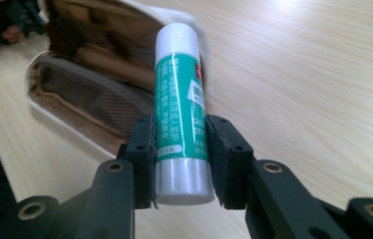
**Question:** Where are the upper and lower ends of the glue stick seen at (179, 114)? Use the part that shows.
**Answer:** (173, 23) and (184, 204)

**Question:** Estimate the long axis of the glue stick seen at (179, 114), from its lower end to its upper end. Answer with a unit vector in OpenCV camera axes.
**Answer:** (-0.07, -0.86, 0.50)

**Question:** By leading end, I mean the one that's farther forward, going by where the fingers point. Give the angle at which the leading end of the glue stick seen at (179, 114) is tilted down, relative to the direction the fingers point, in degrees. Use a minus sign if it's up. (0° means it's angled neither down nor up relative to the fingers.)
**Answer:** -42

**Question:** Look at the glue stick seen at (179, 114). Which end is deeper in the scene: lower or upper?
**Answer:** the upper end

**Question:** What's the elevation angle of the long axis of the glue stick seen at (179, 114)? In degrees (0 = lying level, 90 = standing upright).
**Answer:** 8 degrees

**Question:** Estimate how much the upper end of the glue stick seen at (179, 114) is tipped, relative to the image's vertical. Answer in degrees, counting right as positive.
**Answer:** -4

